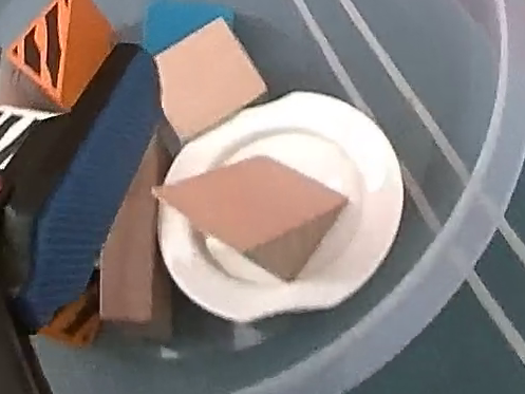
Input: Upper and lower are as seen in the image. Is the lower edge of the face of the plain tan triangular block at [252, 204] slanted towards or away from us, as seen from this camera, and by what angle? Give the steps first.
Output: Normal (right, down, forward): [0.05, -0.82, -0.57]
Result: 54° towards us
